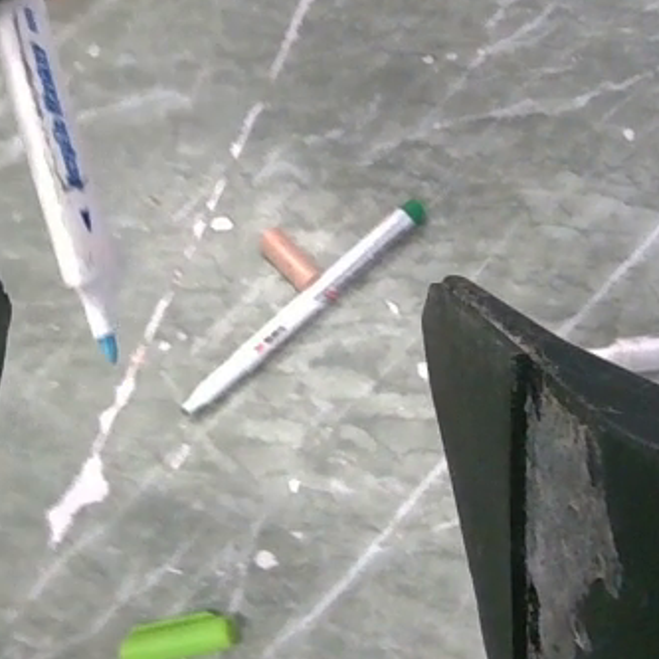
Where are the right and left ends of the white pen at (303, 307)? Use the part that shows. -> (420, 202) and (185, 413)
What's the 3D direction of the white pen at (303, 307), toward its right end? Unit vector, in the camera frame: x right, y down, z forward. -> [0.74, -0.67, 0.05]
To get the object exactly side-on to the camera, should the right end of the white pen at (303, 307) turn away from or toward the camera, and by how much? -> Turn it toward the camera by 2 degrees.
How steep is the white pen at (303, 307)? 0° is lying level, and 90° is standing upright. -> 1 degree.
